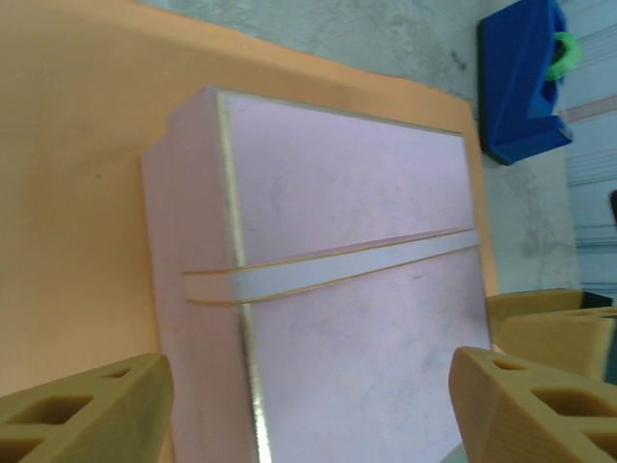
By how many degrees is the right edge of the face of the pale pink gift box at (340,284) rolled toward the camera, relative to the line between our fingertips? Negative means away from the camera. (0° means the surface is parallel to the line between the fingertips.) -40
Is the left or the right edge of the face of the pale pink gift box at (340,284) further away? Right.
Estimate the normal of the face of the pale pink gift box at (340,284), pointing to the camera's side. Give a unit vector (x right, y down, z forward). (0.65, -0.09, -0.76)
